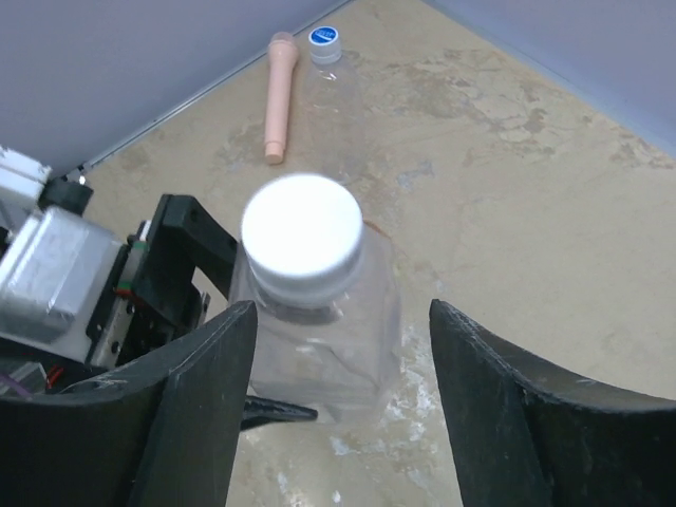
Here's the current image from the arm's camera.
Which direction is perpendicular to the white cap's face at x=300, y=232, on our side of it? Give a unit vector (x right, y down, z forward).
x=0.03, y=-0.42, z=-0.91
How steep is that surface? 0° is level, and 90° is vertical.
8 degrees
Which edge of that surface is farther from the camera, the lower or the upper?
upper
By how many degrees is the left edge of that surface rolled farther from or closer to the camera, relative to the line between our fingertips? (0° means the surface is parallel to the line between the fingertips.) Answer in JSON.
{"direction": "closer", "degrees": 3}
